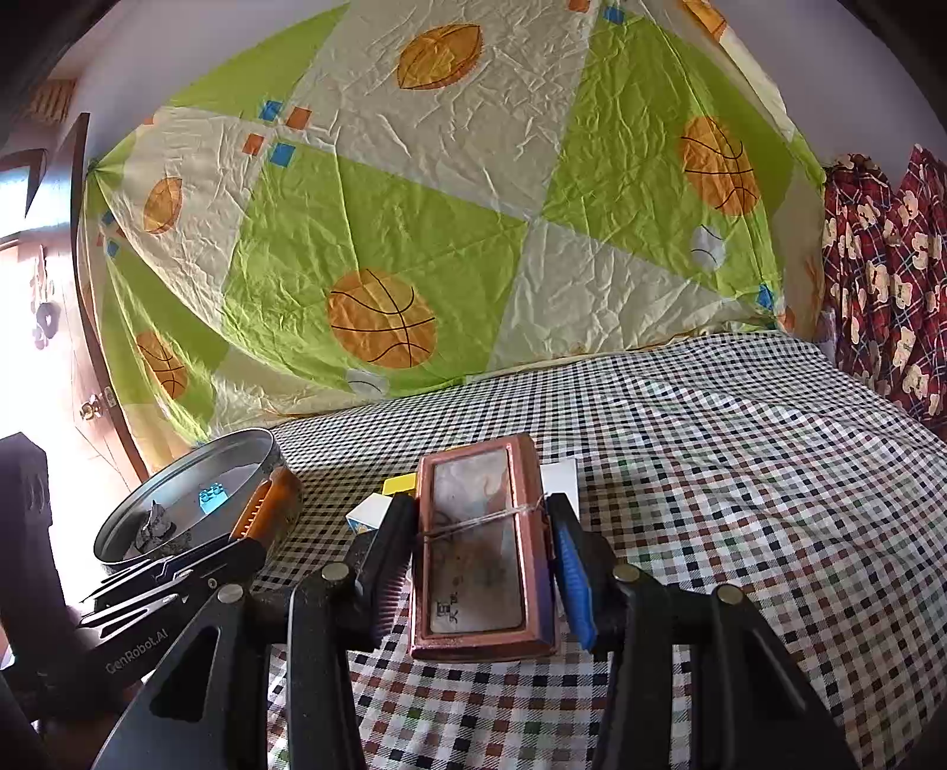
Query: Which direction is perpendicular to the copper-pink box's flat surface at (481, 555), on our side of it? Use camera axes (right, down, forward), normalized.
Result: [-0.31, -0.69, -0.65]
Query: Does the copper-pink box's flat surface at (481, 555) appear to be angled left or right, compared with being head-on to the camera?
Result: left
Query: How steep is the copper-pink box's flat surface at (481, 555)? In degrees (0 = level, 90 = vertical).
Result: 24°
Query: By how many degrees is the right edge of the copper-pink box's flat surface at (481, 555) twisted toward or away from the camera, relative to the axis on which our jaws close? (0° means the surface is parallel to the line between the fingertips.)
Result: toward by 18°
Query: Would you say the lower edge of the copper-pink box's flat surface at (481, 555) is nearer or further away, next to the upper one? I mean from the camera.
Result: nearer
